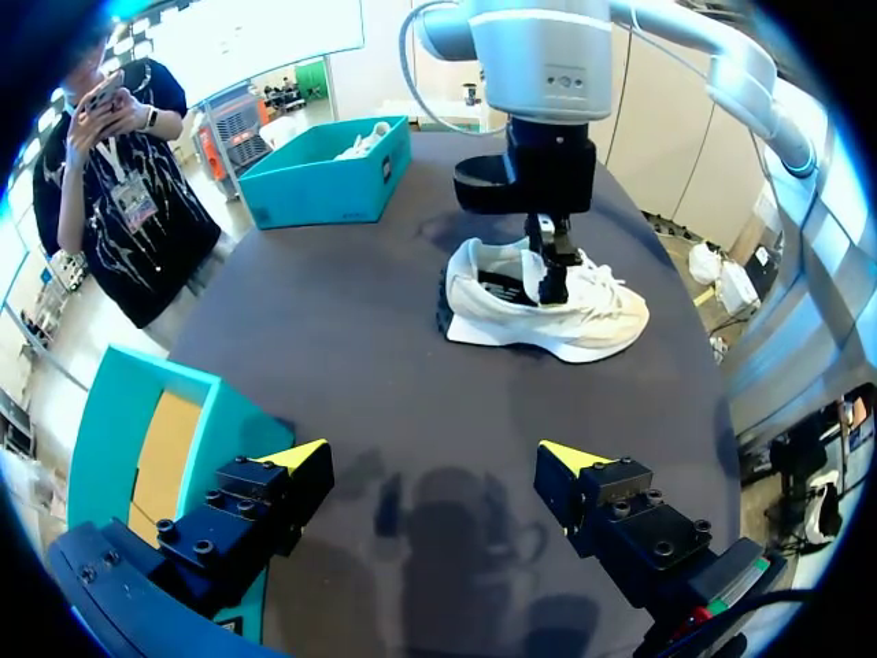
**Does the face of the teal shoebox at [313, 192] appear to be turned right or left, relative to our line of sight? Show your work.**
Normal (right, down, forward): [-0.10, 0.82, -0.56]
Result: left

